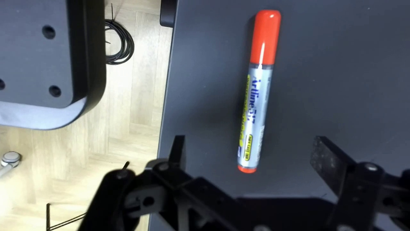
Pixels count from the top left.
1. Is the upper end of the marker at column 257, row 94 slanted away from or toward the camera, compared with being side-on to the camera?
toward the camera
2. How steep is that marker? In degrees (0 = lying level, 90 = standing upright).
1°
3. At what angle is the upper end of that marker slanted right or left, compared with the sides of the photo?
right by 8°
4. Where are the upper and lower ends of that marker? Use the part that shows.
column 268, row 10 and column 246, row 173
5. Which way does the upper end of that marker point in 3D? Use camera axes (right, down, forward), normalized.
x=0.06, y=-0.94, z=-0.33
